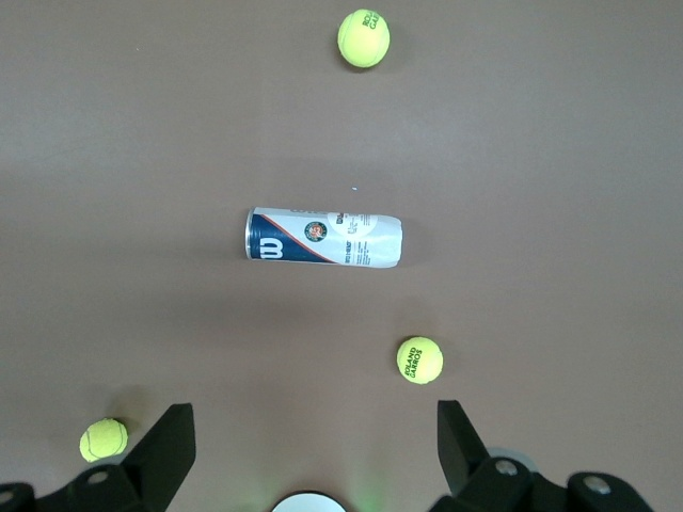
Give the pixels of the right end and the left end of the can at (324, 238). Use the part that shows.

(401, 243) and (245, 232)

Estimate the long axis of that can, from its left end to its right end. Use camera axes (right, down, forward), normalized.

x=1.00, y=0.07, z=0.01

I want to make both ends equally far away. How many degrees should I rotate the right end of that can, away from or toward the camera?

turn it away from the camera by 2°

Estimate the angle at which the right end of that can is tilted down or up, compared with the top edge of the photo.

down by 4°

